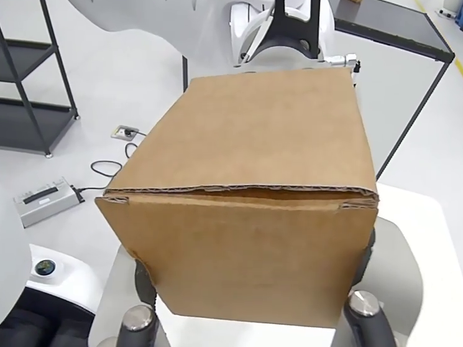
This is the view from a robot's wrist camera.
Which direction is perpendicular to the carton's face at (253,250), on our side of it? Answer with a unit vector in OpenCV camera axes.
x=-0.20, y=0.50, z=-0.84
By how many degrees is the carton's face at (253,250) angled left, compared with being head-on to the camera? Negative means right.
11
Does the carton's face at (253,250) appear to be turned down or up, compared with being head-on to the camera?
down
